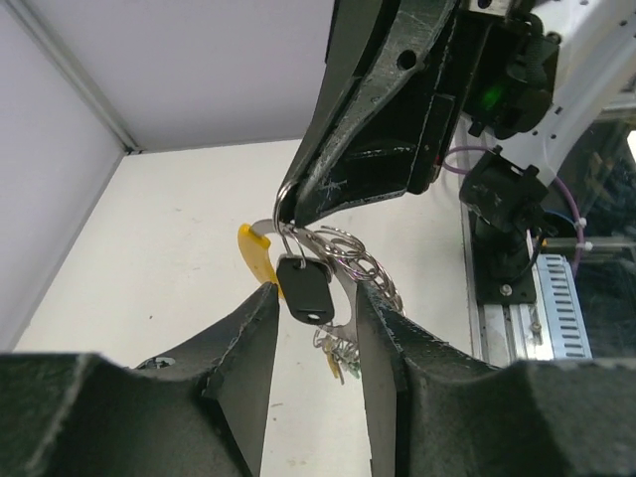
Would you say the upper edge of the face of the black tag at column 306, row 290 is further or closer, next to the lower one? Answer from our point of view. closer
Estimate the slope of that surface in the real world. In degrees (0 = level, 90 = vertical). 66°
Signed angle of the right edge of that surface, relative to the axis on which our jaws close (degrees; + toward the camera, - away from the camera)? 0
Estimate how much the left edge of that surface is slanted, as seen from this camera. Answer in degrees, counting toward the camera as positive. -3
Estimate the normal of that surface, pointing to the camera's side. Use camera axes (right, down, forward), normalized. [-0.02, 0.50, -0.86]
